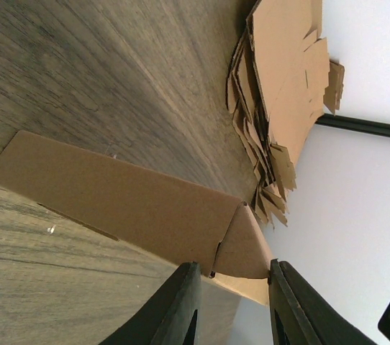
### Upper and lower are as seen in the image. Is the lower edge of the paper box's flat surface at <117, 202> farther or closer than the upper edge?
Closer.

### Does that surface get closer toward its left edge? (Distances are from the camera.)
No.

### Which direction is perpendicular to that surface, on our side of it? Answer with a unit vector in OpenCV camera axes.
x=-0.36, y=-0.42, z=-0.83

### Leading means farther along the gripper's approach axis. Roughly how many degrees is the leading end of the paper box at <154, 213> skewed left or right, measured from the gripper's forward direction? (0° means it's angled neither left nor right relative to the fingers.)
64° left.

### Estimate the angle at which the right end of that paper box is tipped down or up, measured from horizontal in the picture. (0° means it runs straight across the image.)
22° down.

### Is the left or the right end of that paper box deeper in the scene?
Left.

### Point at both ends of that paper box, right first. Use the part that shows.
<280, 262> and <1, 152>

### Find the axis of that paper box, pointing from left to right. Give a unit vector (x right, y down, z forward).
x=0.84, y=0.26, z=-0.47

